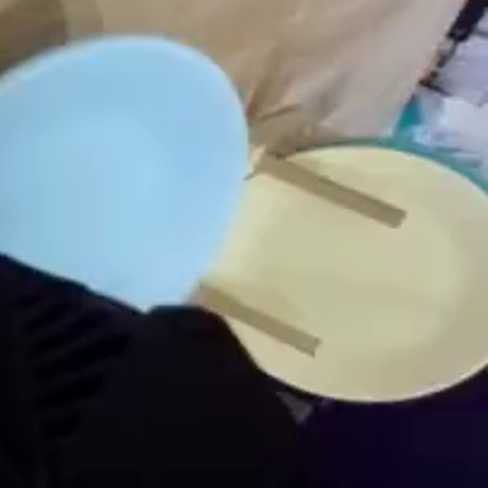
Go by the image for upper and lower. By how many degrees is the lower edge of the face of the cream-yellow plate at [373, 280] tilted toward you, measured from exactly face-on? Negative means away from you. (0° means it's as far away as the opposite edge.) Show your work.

Normal (right, down, forward): [-0.11, 0.27, -0.96]
Result: -17

